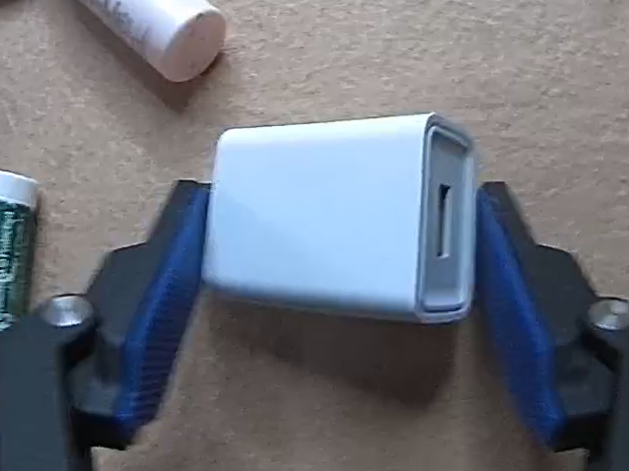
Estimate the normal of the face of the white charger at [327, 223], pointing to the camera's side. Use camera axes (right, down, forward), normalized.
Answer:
x=-0.46, y=-0.07, z=-0.88
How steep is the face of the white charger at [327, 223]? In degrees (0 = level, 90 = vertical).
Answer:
17 degrees.
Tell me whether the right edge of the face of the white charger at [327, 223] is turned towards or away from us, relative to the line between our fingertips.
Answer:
Towards.
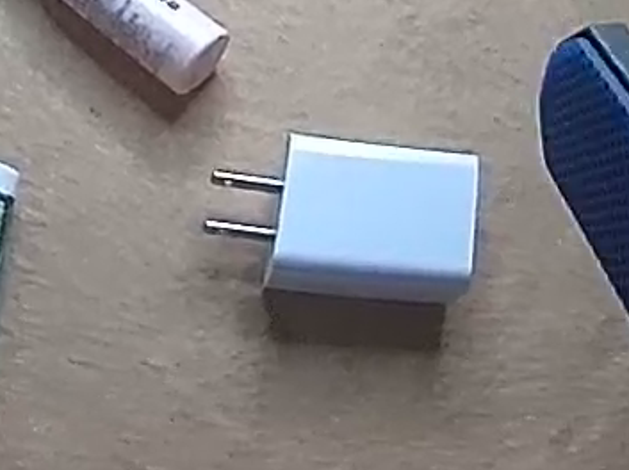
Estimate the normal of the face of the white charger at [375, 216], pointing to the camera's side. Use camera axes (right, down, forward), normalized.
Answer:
x=0.14, y=-0.25, z=-0.96
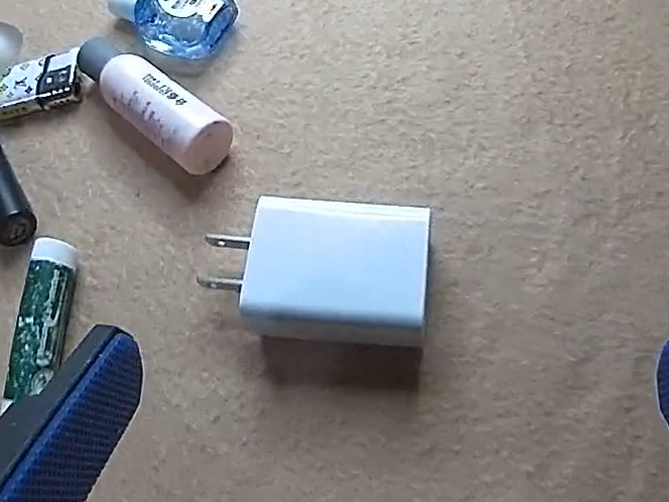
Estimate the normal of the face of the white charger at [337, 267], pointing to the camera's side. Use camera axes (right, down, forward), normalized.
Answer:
x=-0.13, y=-0.34, z=-0.93
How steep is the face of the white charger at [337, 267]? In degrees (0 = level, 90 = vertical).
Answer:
2 degrees.
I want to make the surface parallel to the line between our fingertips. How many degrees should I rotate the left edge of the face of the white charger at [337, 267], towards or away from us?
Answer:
Turn it 2 degrees towards us.
